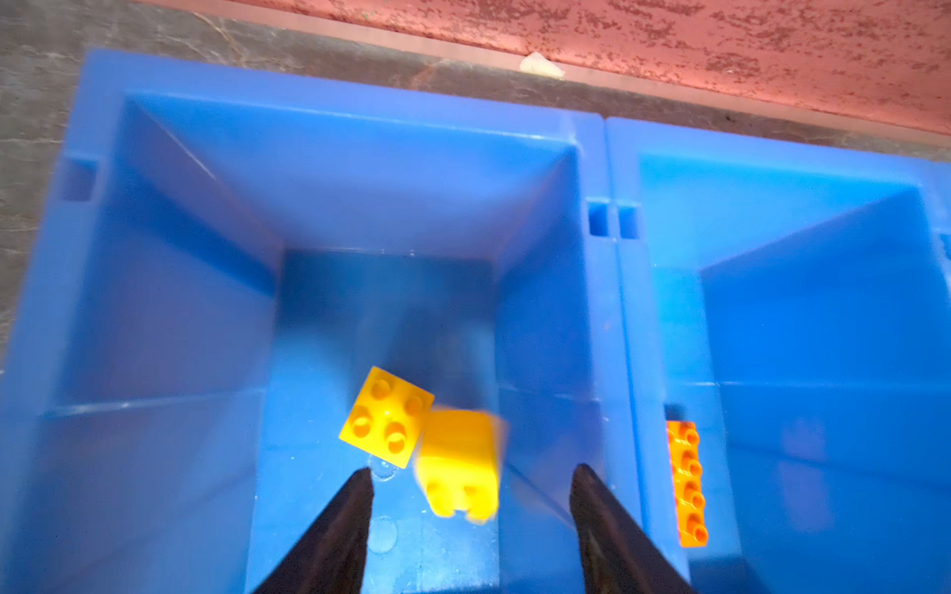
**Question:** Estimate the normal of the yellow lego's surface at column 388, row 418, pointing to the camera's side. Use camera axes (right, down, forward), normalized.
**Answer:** (0.18, -0.20, -0.96)

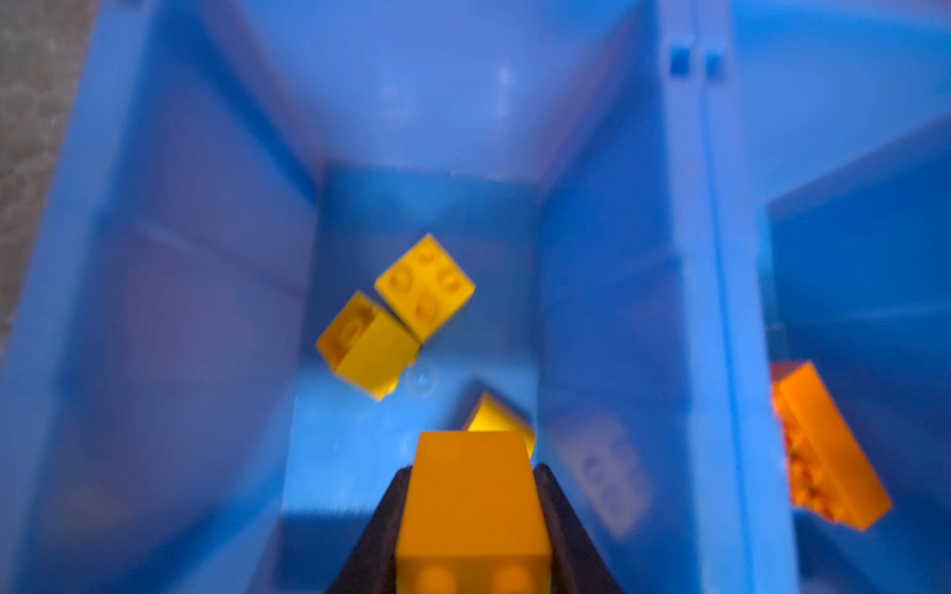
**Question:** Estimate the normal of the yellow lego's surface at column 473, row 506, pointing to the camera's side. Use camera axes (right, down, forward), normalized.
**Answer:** (0.04, -0.96, -0.26)

